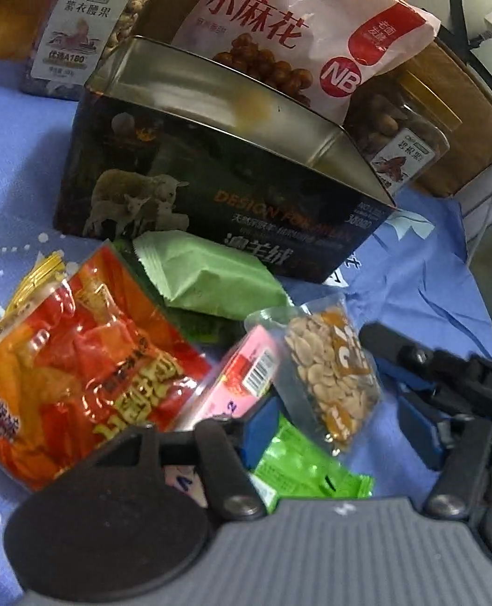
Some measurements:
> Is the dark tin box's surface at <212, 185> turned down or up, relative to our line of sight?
Down
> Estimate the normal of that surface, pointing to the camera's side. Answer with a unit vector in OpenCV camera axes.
(0.19, 0.80, -0.57)
